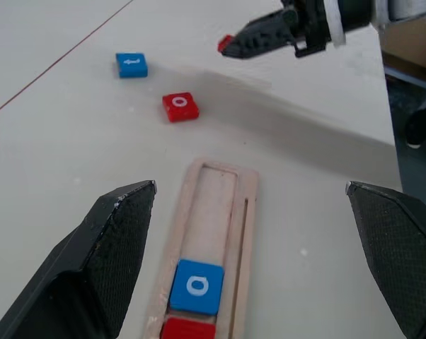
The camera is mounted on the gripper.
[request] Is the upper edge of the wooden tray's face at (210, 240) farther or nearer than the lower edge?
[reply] Farther.
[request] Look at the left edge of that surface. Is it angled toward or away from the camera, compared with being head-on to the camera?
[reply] Toward.
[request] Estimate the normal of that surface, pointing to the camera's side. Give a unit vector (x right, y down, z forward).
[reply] x=0.17, y=-0.58, z=-0.80
